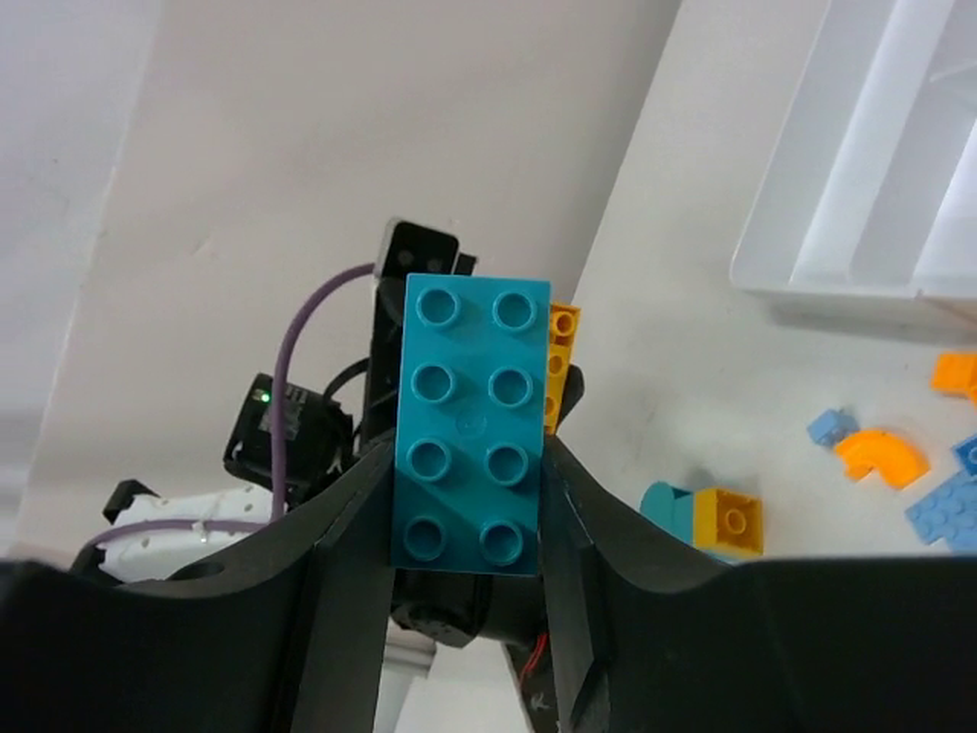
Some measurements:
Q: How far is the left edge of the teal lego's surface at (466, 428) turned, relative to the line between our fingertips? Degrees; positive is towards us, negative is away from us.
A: 1
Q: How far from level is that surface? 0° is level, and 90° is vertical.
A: 76 degrees.
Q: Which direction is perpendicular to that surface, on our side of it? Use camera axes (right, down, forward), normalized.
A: [0.01, -0.12, -0.99]
